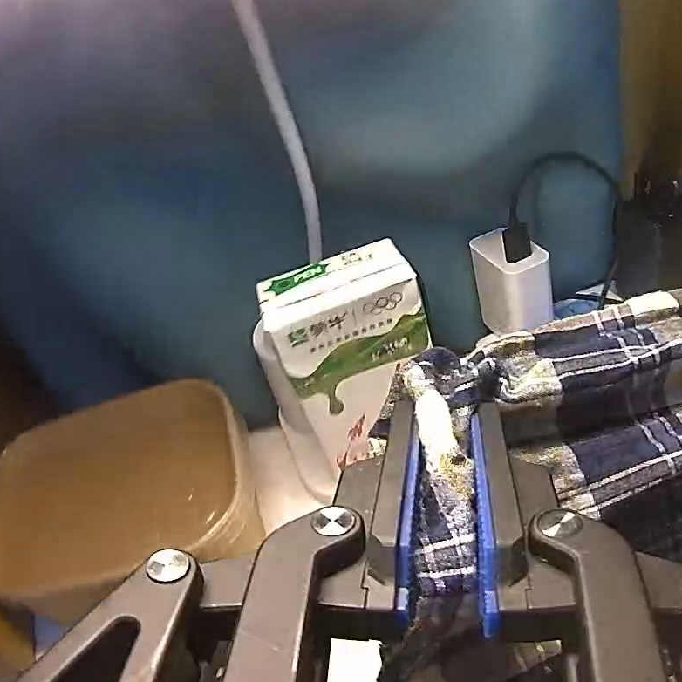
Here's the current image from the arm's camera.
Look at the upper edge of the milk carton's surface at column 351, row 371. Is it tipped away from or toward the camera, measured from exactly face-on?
toward
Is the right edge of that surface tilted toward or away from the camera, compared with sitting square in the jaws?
away
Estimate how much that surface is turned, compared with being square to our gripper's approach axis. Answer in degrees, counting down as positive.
14
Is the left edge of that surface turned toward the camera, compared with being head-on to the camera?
yep
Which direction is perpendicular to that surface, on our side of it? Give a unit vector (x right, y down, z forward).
[0.26, 0.53, -0.81]
